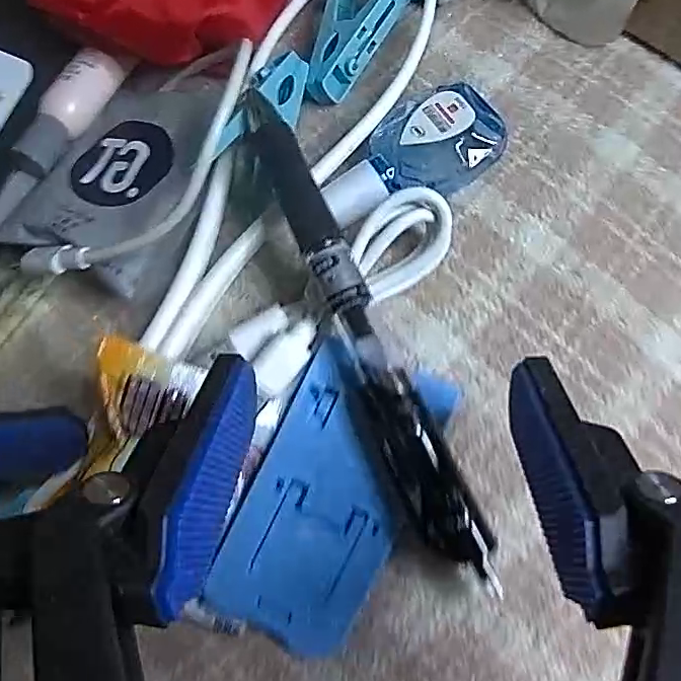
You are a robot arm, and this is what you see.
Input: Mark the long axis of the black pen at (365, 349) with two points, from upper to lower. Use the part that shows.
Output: (254, 88) and (484, 603)
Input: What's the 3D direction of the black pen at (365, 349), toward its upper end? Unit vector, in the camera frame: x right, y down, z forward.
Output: [-0.38, -0.90, 0.21]
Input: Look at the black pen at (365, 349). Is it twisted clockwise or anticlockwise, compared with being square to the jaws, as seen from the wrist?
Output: Anticlockwise
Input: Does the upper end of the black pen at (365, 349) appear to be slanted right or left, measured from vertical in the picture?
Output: Left
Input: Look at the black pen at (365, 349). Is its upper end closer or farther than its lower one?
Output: Farther
